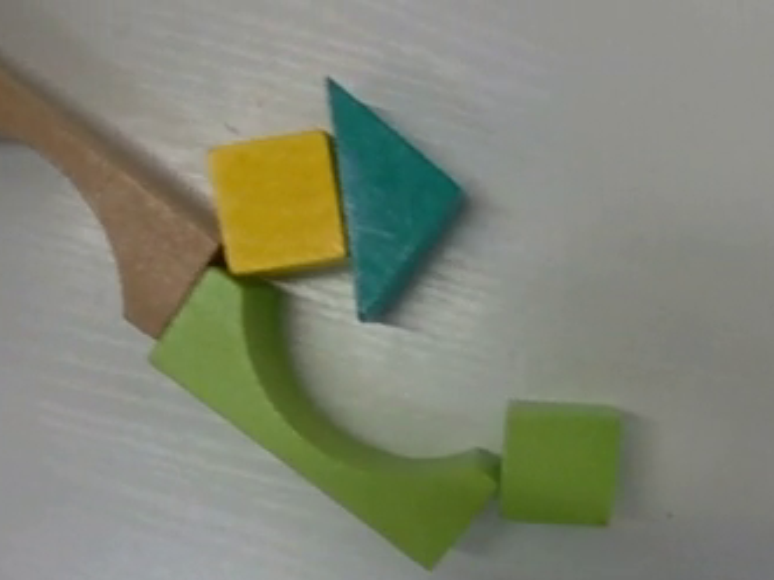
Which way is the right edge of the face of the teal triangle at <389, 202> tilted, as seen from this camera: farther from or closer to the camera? closer
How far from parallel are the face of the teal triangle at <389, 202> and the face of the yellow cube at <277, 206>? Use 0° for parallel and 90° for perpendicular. 1°
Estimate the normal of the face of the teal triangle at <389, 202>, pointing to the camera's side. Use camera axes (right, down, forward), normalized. [-0.15, -0.02, -0.99]
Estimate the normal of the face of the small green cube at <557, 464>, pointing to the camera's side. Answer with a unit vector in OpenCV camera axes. [-0.15, -0.03, -0.99]
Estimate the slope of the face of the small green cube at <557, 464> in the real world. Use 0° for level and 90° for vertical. 1°
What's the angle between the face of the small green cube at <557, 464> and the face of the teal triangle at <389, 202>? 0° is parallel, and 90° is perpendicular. 1°
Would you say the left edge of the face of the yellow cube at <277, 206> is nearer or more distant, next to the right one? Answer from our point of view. more distant
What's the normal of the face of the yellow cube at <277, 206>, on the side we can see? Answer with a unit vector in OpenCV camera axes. [-0.16, -0.03, -0.99]
